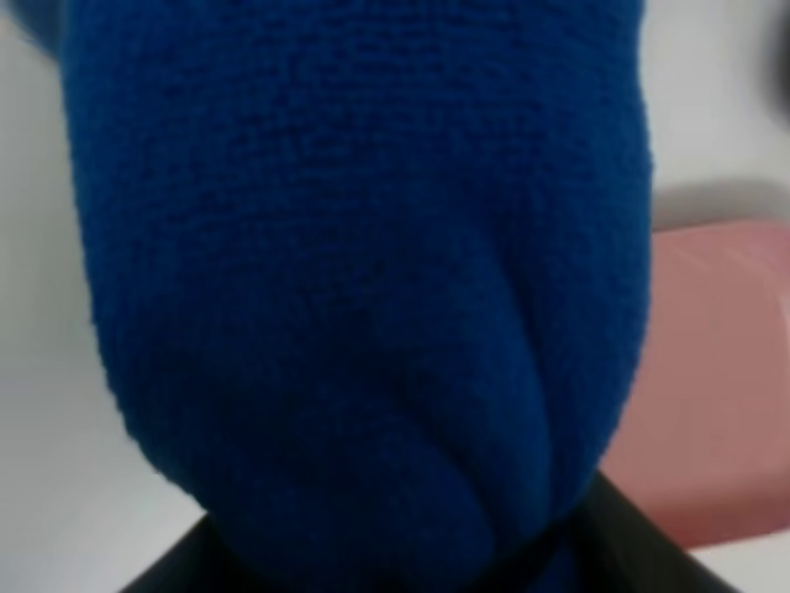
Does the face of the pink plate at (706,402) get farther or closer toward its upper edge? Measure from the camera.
closer

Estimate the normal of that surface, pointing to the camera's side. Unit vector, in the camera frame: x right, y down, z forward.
x=0.04, y=0.24, z=-0.97

